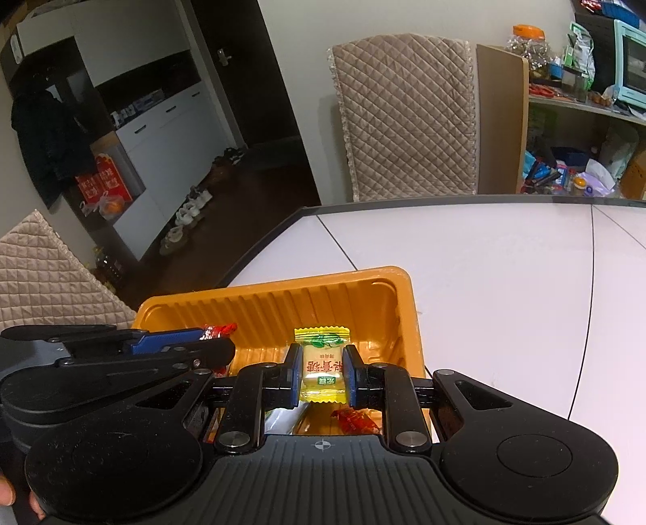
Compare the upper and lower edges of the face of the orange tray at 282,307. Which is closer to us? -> Upper
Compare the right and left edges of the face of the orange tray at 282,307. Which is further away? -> Left
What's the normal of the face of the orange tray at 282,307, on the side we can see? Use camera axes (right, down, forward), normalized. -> (-0.12, 0.50, -0.86)
